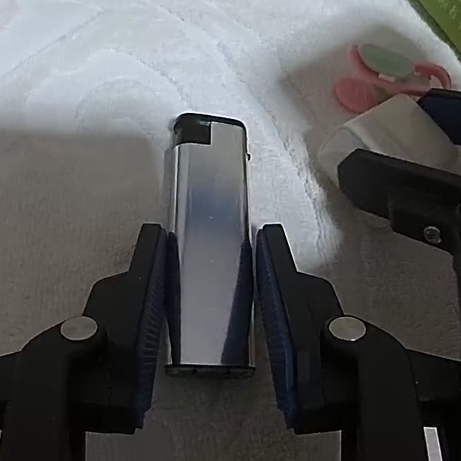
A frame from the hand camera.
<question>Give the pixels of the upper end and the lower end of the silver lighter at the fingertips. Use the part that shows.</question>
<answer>x=206, y=112 and x=210, y=373</answer>
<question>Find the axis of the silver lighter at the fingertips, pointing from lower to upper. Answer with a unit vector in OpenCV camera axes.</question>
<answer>x=-0.04, y=-0.91, z=0.42</answer>
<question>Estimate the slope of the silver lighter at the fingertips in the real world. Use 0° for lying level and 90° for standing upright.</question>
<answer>0°</answer>
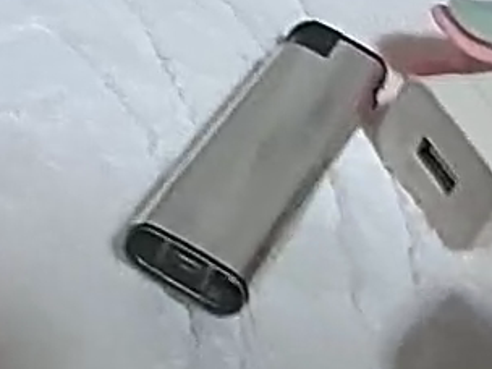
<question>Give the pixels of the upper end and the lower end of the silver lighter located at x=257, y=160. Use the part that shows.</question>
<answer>x=352, y=36 and x=161, y=285</answer>
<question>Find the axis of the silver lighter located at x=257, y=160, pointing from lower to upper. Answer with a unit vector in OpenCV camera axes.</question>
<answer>x=0.42, y=-0.55, z=0.73</answer>
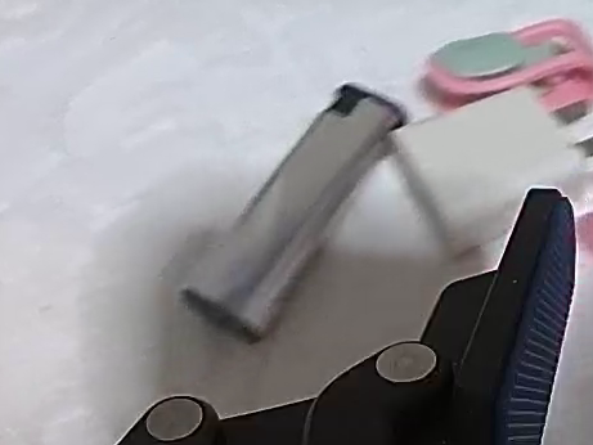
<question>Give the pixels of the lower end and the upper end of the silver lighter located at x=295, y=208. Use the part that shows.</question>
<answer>x=219, y=328 and x=376, y=90</answer>
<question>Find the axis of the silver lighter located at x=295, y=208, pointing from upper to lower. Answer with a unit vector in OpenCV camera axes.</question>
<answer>x=-0.52, y=0.76, z=-0.39</answer>
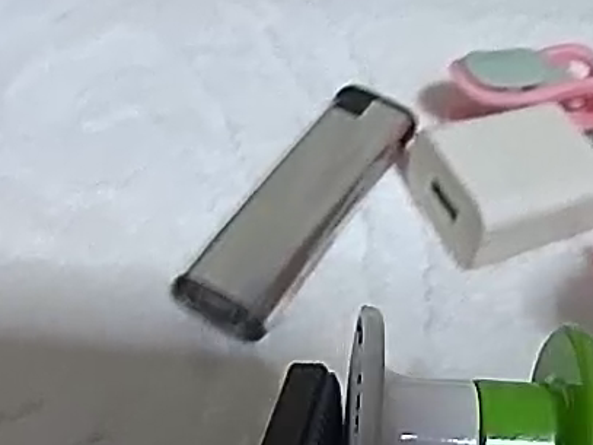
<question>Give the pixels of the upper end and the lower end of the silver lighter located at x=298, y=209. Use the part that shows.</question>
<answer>x=389, y=93 and x=209, y=326</answer>
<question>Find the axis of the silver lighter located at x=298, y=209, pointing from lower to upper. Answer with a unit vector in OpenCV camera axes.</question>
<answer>x=0.49, y=-0.64, z=0.60</answer>
